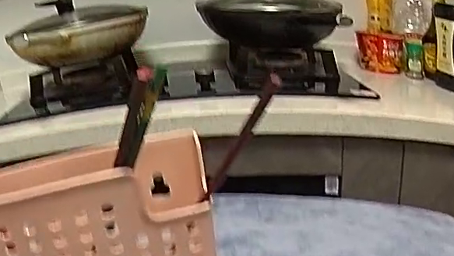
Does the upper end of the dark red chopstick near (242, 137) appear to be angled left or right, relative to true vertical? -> right
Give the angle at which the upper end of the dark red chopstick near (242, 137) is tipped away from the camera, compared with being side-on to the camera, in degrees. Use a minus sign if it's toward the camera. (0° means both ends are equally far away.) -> -29
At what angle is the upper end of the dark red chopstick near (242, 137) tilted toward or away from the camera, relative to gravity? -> 15 degrees toward the camera
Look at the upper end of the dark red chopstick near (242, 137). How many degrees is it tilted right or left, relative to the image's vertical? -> 30 degrees right
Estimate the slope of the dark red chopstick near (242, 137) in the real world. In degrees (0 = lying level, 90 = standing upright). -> 57 degrees
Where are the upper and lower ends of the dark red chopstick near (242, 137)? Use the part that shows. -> (278, 75) and (206, 200)
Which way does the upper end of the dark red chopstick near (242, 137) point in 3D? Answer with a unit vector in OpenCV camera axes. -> [0.42, -0.77, -0.47]
